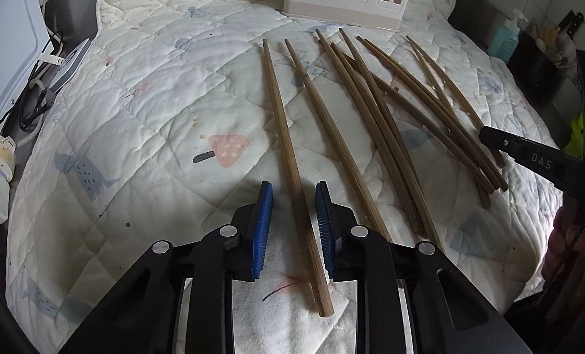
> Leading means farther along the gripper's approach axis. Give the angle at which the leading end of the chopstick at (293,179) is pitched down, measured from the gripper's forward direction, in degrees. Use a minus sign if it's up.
-36
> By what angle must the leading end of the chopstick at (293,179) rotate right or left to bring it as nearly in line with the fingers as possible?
turn it 14° right
